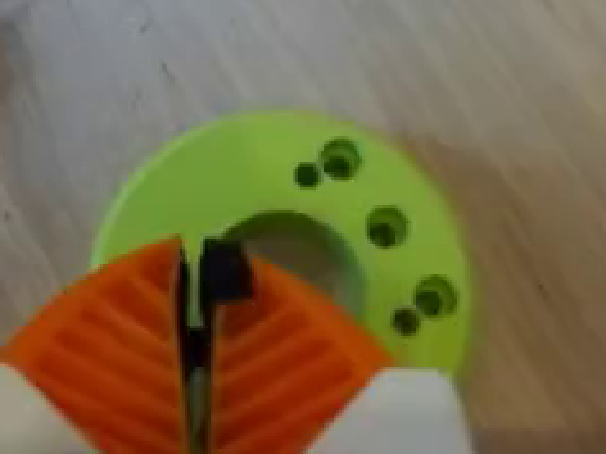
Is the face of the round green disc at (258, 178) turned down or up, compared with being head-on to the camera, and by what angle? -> Up by 19°
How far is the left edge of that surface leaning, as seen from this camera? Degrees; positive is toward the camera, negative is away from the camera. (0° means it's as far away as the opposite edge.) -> 4
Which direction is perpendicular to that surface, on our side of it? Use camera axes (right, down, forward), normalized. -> x=0.10, y=-0.28, z=-0.96
